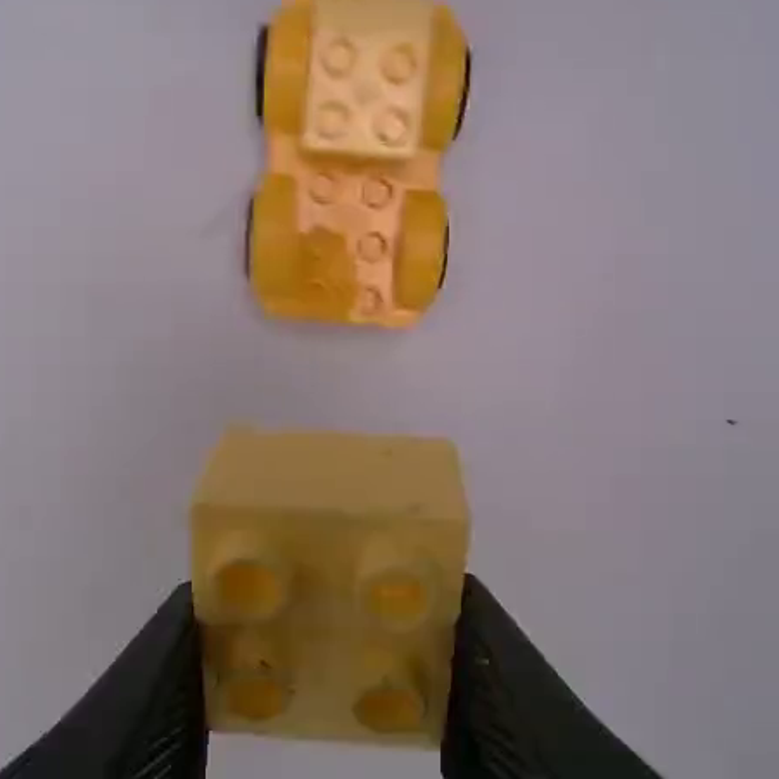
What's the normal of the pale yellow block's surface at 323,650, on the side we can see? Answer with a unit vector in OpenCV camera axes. [0.03, 0.30, -0.95]
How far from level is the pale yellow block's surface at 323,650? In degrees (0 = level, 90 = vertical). 9°
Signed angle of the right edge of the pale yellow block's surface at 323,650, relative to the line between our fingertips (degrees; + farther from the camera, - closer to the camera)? -4
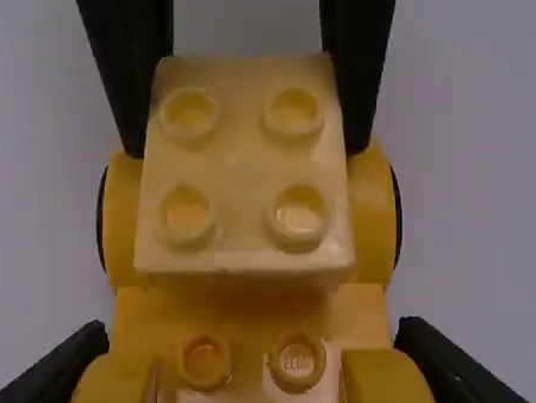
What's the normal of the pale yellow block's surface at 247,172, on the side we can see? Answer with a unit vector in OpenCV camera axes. [-0.05, -0.37, -0.93]
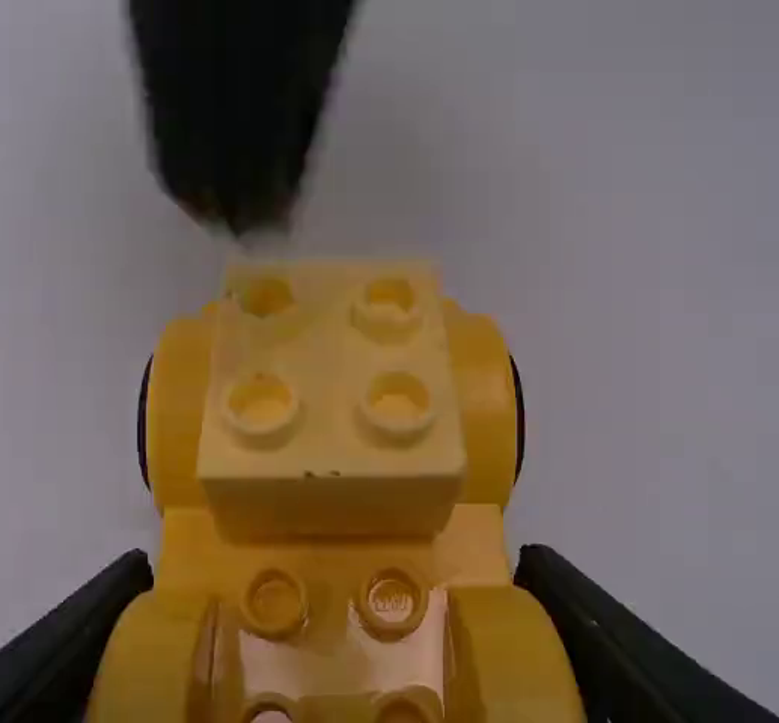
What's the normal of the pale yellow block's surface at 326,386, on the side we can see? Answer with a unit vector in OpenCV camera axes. [0.08, -0.53, -0.85]
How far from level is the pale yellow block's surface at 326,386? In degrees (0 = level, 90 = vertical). 2°
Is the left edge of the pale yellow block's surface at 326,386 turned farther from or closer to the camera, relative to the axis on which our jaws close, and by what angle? 0°
